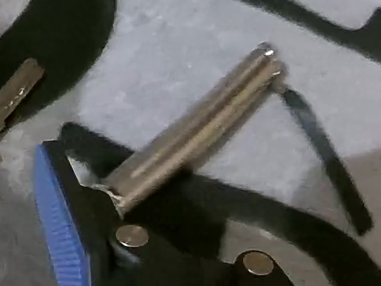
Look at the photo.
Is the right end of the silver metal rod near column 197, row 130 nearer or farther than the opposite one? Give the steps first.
Ends: right column 277, row 53; left column 109, row 199
Axis, left to right (right, down, forward): x=0.66, y=-0.53, z=0.54
Result: farther
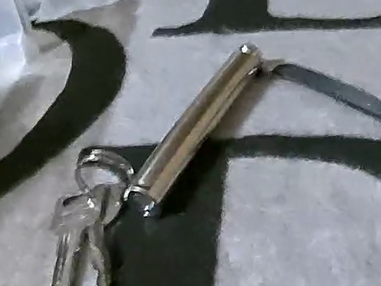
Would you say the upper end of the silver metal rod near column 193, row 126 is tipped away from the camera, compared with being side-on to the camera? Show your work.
Ends: upper column 256, row 48; lower column 133, row 208
Axis, lower to upper (right, down, forward): x=0.48, y=-0.65, z=0.59
Result: yep
